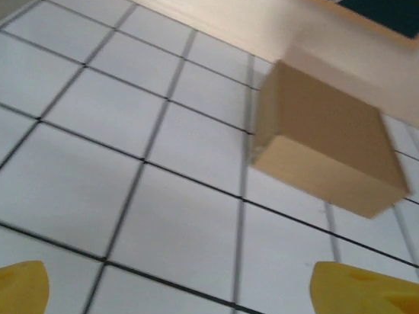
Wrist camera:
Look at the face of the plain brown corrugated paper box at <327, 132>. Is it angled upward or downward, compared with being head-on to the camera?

upward

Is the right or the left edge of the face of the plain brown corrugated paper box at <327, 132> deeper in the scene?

the right edge

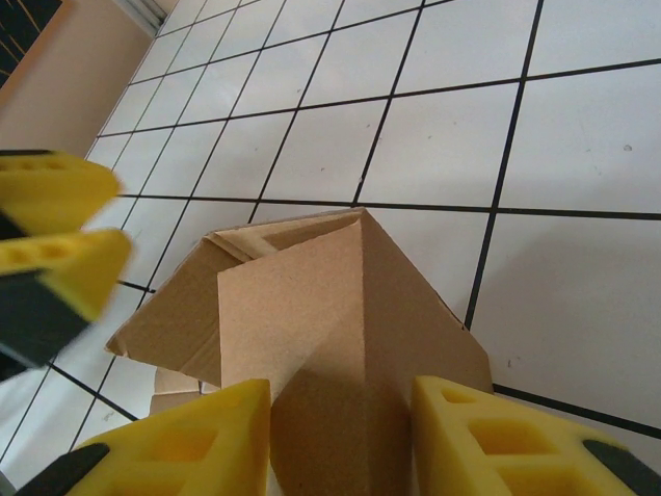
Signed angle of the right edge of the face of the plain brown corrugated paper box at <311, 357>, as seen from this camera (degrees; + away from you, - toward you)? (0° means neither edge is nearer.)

-37

